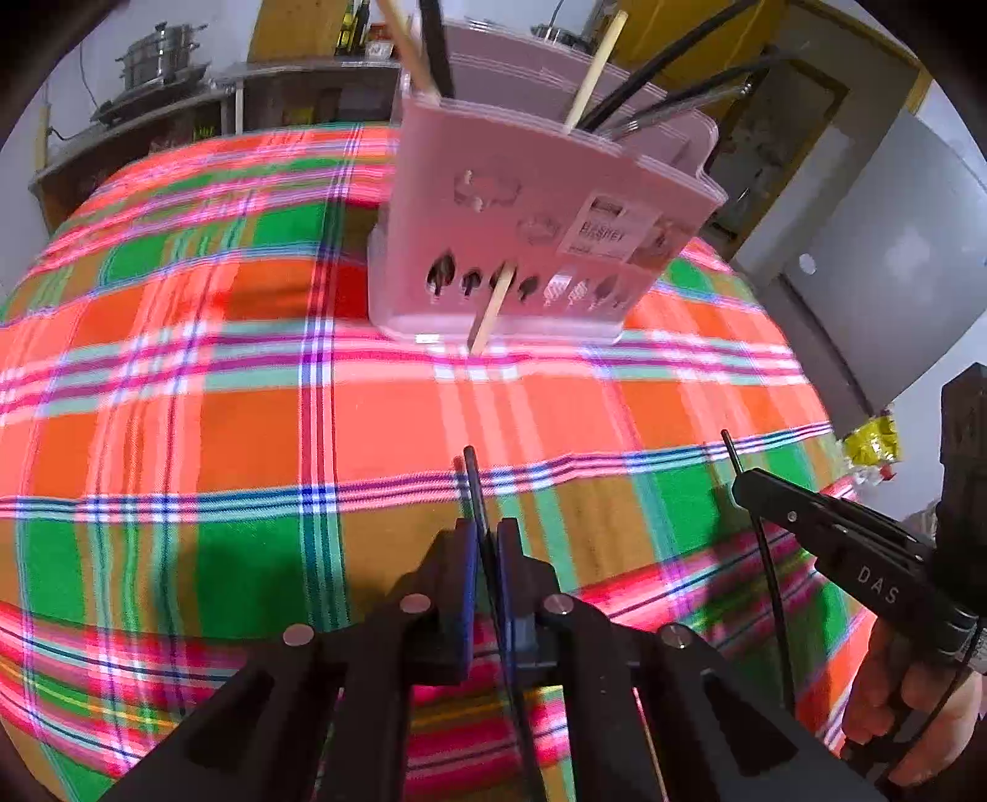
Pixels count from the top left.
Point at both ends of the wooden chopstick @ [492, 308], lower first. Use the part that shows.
[471, 355] and [513, 263]
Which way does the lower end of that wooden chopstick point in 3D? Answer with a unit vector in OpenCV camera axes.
[-0.39, 0.75, 0.53]
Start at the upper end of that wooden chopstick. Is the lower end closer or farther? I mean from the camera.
Farther.
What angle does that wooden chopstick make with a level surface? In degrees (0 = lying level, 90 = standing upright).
68 degrees.
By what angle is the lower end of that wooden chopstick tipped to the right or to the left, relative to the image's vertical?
Left by 25 degrees.
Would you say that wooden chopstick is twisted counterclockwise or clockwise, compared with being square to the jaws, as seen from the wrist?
CW.
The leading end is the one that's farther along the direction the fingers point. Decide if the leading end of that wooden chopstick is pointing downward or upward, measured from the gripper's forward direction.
Down.
